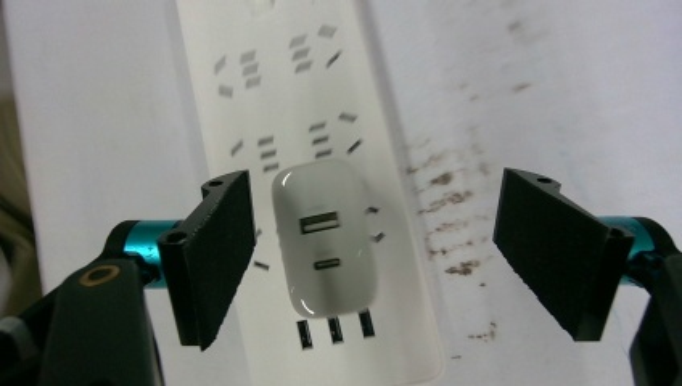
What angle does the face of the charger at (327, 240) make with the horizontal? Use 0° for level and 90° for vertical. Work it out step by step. Normal (right, down, forward): x=-0.09, y=-0.11, z=-0.99
Up: x=-0.14, y=-0.06, z=-0.99
Result: 4°
